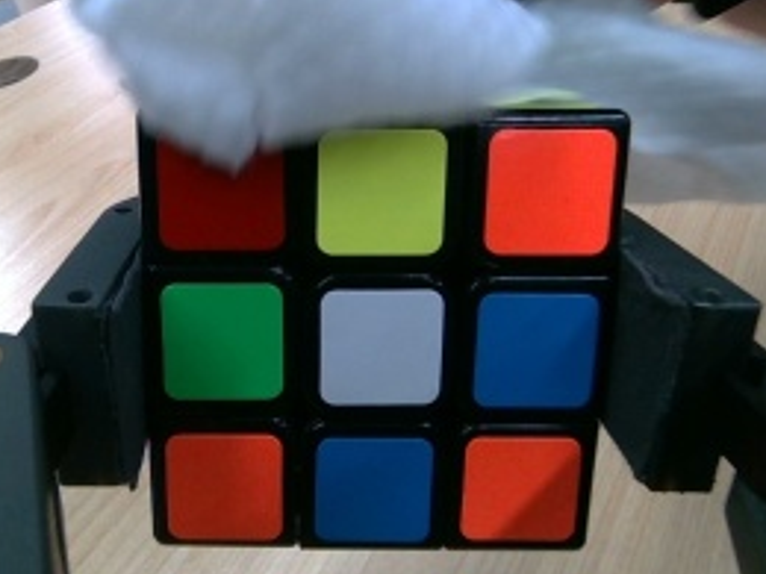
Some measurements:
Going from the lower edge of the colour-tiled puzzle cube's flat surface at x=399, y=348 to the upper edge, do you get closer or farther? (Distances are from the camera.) Closer.
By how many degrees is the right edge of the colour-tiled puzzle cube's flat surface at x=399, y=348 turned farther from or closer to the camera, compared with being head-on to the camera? Farther from the camera by 8 degrees.
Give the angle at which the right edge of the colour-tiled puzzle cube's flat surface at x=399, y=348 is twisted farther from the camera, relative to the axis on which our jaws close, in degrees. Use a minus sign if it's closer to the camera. -1
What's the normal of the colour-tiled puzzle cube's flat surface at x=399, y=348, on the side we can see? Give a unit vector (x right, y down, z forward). x=0.11, y=0.23, z=-0.97
